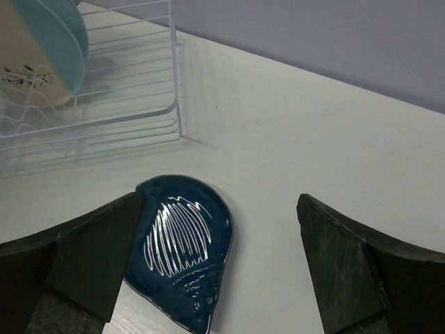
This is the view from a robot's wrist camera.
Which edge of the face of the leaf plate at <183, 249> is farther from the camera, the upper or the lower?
upper
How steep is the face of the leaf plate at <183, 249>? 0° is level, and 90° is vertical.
2°
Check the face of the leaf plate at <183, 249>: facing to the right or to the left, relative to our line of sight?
left
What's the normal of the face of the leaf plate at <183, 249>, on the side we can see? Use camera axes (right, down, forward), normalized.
x=-0.14, y=-0.41, z=-0.90
